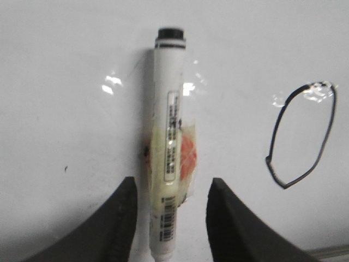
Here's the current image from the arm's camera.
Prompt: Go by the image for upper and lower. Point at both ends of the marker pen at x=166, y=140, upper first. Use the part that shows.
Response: x=170, y=27 and x=161, y=261

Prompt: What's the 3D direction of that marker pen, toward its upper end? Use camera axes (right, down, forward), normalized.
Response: (0.04, -0.98, -0.19)

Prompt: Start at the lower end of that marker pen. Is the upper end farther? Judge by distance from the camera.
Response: no

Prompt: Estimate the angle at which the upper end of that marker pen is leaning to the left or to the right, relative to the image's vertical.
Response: 2° right

